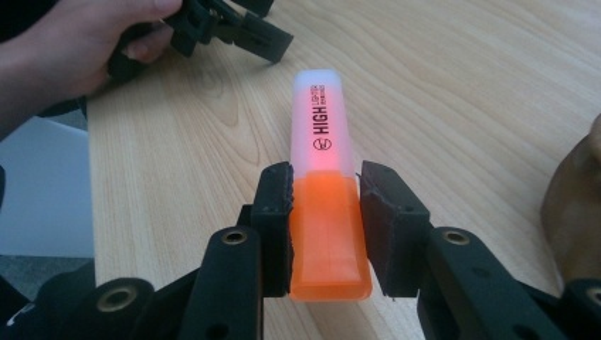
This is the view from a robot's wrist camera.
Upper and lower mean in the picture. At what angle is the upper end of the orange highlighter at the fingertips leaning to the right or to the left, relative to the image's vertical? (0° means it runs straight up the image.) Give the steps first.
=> Ends: upper (x=319, y=70); lower (x=331, y=301)
Result: to the left by 3 degrees
